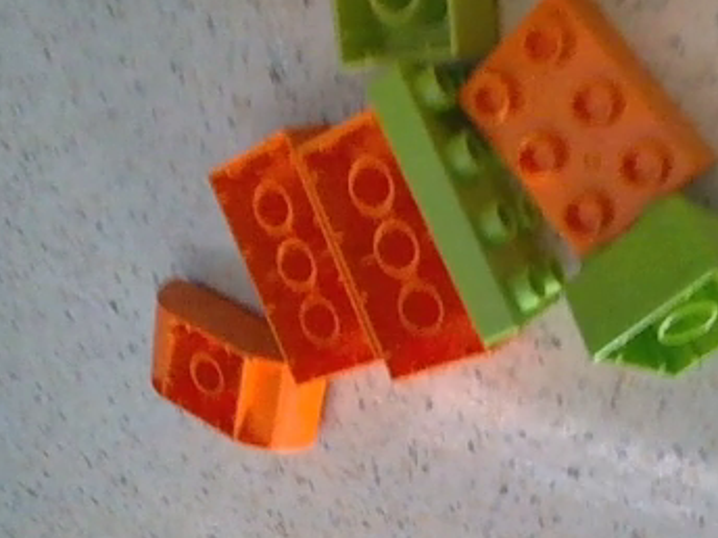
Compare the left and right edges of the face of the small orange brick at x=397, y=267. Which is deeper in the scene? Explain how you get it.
Normal (right, down, forward): [-0.57, 0.18, -0.80]
Result: left
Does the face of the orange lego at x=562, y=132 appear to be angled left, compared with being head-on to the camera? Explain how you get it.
Normal (right, down, forward): [-0.52, 0.17, -0.84]
Result: yes
